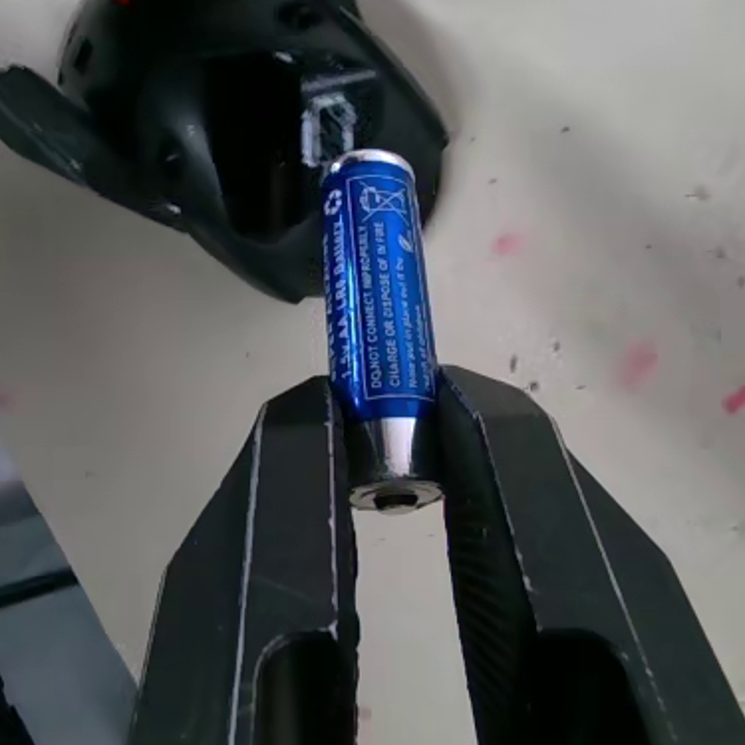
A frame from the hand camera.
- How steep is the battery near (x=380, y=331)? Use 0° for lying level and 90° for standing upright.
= 16 deg.
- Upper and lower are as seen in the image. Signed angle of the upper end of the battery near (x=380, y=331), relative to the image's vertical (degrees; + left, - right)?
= 6
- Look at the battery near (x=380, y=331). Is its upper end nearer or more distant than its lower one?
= More distant.
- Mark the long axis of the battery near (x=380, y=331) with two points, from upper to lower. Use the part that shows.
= (x=362, y=149) and (x=397, y=511)
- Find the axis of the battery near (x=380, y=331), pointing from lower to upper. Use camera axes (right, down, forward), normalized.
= [-0.08, -0.88, 0.47]
